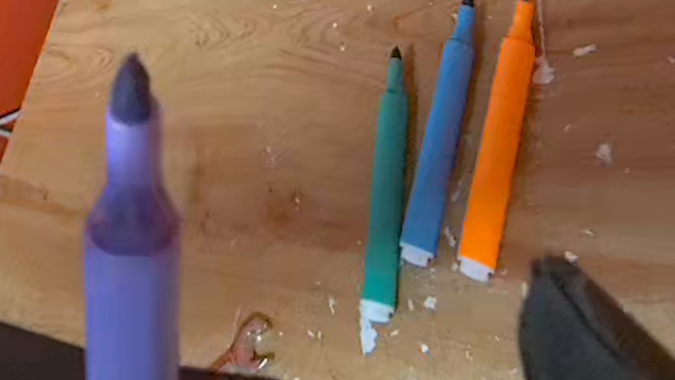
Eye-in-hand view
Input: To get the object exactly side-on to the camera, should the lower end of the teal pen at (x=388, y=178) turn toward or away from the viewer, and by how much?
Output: turn it 15 deg away from the viewer
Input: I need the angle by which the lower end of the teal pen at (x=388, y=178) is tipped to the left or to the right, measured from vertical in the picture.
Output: 4 deg left
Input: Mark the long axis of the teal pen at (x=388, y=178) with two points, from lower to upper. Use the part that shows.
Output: (x=377, y=323) and (x=398, y=47)
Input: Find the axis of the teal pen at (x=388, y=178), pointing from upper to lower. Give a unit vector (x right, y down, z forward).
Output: (-0.15, 0.96, -0.23)
